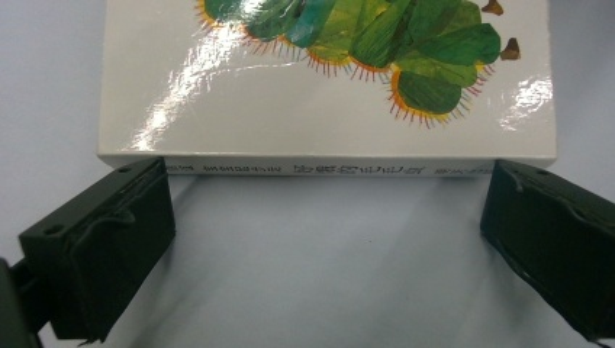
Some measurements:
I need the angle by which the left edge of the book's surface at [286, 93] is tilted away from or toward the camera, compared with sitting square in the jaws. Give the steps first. Normal (right, down, forward): [0.01, -0.14, -0.99]
Line between the fingertips: [1.00, 0.00, 0.00]
Result: 1° toward the camera
